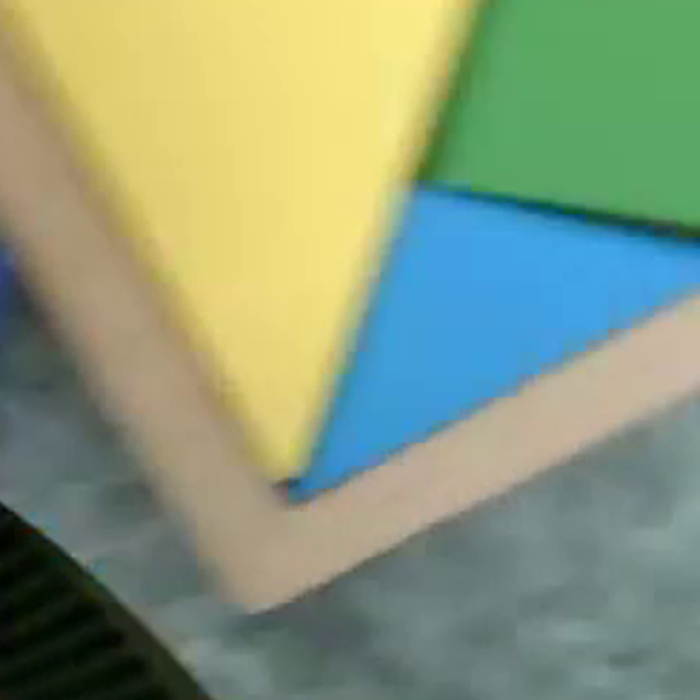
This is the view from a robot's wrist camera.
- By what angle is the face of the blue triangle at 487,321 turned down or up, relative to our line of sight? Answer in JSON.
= {"direction": "down", "degrees": 20}
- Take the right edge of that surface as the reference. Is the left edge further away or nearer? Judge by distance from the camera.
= nearer
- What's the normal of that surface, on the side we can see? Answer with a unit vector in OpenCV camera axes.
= (0.32, 0.33, -0.89)
